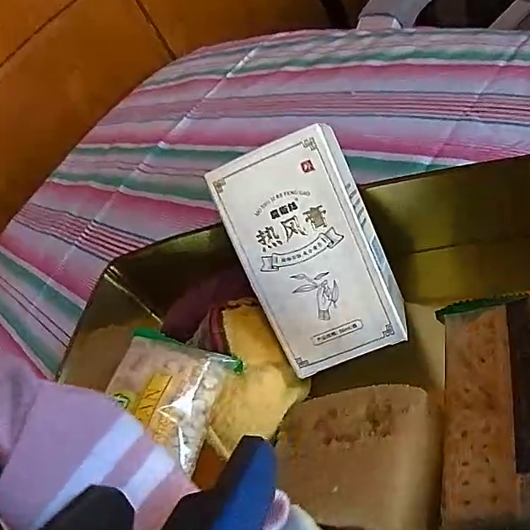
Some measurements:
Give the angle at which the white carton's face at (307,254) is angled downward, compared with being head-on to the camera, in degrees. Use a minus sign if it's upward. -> 10
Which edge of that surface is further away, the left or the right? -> The left edge
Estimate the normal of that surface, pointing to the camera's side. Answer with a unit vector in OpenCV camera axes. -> [-0.24, 0.20, -0.95]
